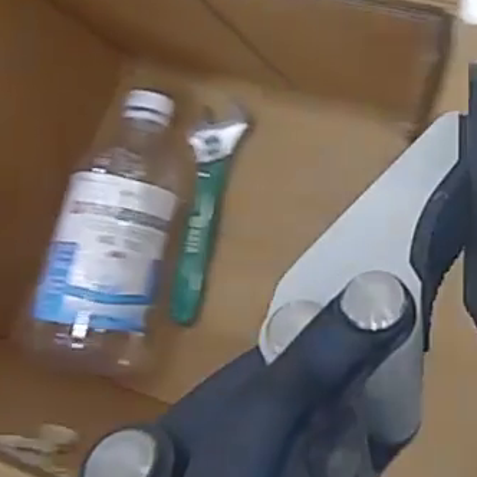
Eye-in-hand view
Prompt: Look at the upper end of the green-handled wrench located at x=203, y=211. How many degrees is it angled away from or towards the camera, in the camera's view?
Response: 8° away from the camera.

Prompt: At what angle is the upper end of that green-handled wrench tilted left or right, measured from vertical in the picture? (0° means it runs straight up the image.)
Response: 11° right.

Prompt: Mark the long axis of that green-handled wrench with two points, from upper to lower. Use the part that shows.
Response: x=224, y=104 and x=181, y=325

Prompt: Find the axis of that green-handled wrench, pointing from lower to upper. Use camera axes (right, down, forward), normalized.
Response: (0.15, -0.98, 0.10)

